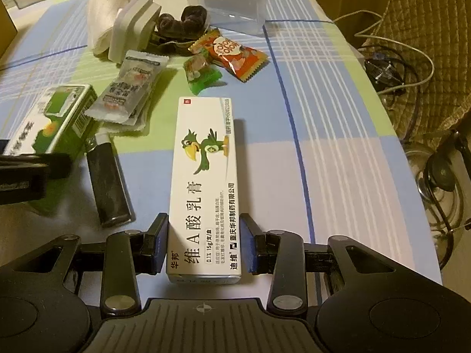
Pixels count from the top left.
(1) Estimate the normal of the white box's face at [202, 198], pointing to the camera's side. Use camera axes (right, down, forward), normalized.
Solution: (0.08, -0.47, -0.88)
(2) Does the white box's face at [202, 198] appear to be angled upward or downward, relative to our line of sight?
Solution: Up
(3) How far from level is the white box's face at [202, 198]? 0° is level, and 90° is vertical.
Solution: 6°
